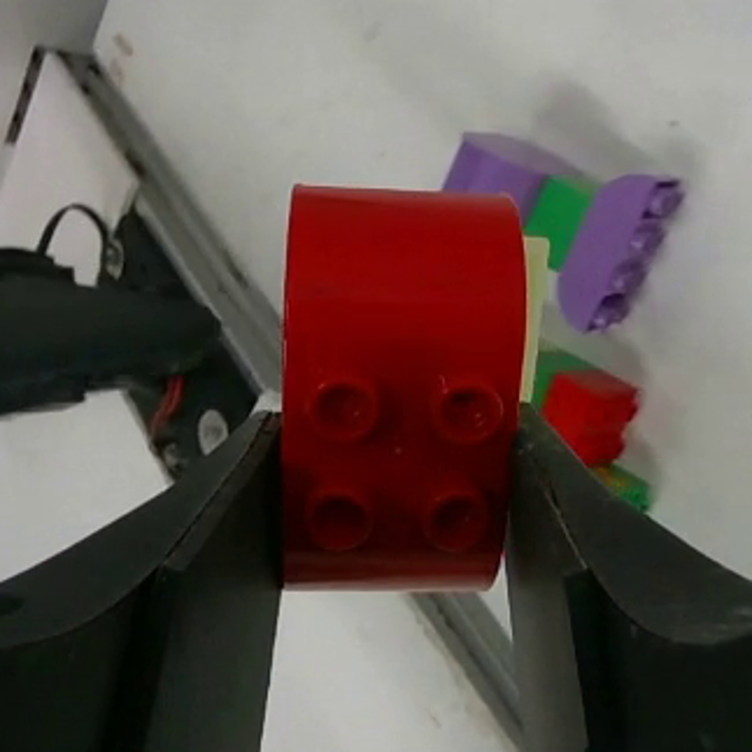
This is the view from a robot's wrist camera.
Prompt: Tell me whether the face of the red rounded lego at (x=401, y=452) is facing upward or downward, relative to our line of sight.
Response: down

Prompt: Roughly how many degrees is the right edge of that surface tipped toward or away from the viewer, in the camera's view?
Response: 3° away

